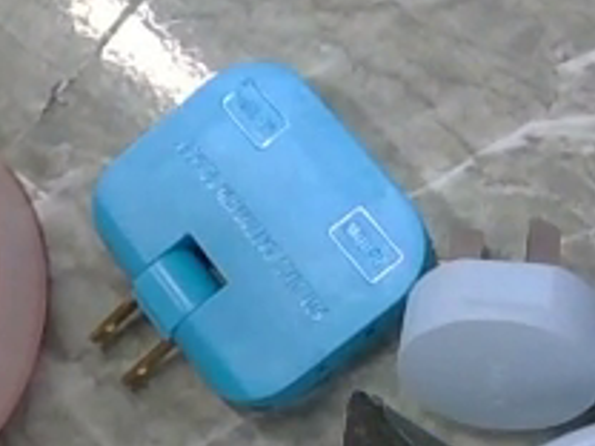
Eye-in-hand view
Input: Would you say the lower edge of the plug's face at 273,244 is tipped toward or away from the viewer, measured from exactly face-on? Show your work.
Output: Normal (right, down, forward): [-0.20, -0.23, -0.95]
Result: toward
